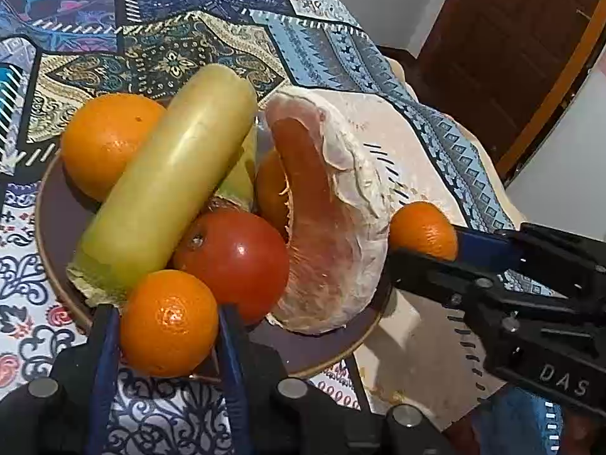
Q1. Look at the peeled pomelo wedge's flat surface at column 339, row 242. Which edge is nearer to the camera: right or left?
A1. right

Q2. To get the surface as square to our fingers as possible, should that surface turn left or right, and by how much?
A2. turn it right by 43 degrees

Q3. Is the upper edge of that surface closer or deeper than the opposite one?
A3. closer

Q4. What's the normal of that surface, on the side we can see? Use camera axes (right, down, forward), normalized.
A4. (-0.40, 0.21, -0.89)

